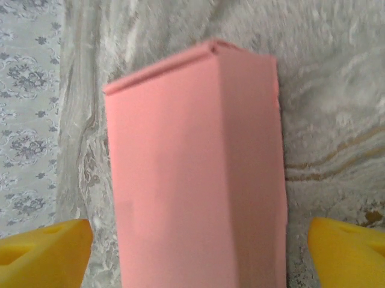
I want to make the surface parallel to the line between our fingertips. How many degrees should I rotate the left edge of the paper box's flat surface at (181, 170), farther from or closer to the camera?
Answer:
Turn it closer to the camera by 43°
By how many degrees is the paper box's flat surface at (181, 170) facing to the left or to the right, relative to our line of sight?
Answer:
Left by 48°
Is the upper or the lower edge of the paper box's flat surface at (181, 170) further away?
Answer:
Lower
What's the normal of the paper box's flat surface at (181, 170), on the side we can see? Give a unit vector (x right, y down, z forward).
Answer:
(-0.70, 0.10, -0.71)
